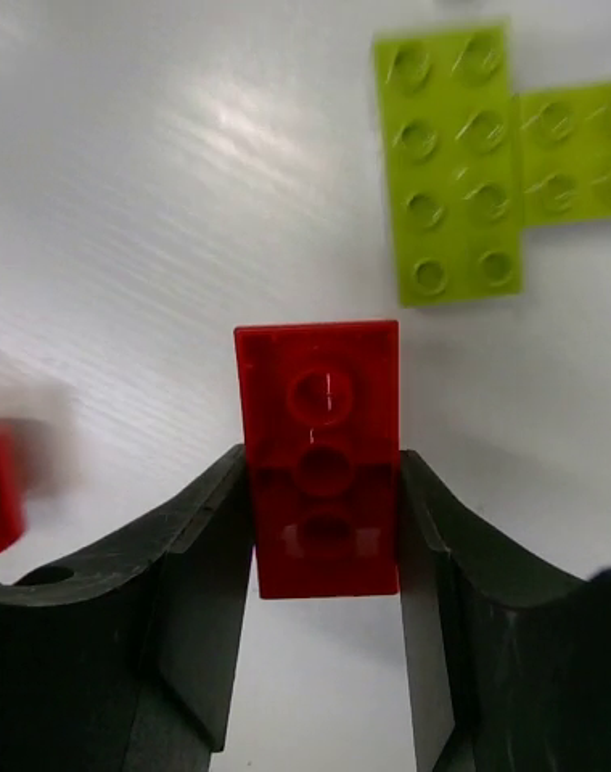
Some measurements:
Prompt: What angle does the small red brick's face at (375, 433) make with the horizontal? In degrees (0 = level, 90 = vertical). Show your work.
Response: Normal (right, down, forward): x=0.00, y=0.24, z=-0.97
Up: x=-0.06, y=0.27, z=-0.96
Result: 4 degrees

